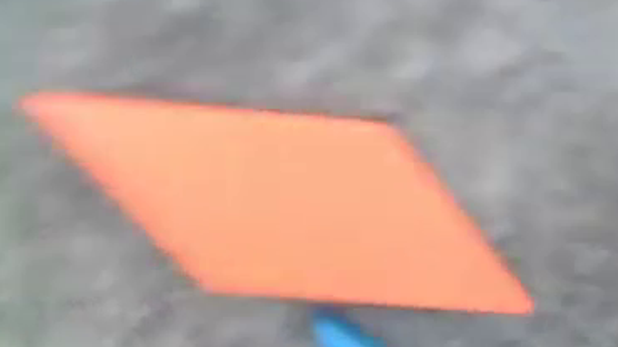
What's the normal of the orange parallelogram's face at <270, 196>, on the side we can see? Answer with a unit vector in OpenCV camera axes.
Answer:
(0.06, 0.17, -0.98)
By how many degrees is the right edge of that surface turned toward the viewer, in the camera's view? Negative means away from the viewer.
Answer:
-1
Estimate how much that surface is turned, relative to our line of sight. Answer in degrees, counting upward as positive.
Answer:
-12
